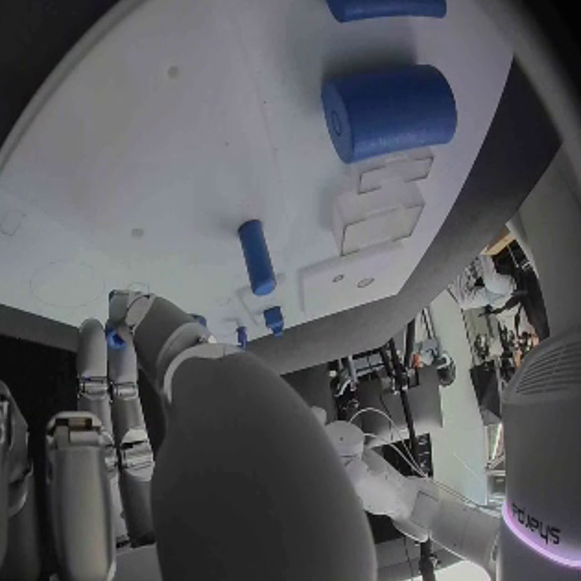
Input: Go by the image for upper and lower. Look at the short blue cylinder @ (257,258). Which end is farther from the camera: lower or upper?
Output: the upper end
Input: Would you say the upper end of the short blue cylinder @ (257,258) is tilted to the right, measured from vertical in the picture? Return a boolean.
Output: false
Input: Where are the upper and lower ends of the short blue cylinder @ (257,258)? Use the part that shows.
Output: (248,221) and (266,294)
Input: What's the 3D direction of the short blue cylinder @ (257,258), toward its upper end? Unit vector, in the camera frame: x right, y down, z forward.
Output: x=-0.27, y=-0.90, z=0.33
